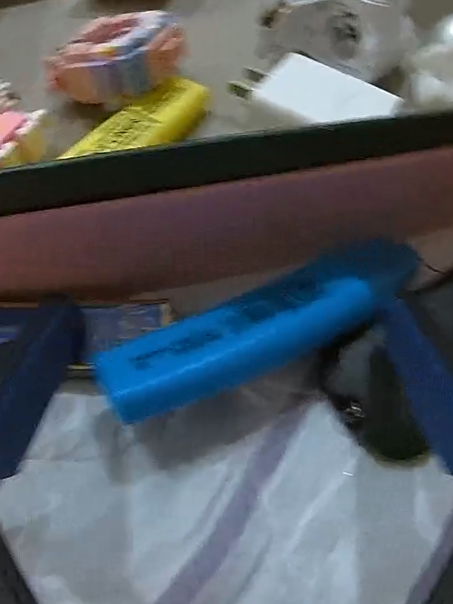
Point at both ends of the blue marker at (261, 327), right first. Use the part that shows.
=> (412, 247) and (103, 394)
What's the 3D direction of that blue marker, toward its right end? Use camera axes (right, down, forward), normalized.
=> (0.85, -0.37, 0.38)
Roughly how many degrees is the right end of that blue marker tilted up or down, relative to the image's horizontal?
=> 26° up
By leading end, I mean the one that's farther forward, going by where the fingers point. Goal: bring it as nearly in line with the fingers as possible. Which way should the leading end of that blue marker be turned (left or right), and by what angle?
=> turn it 59° left
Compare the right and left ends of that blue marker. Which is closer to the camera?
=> the left end
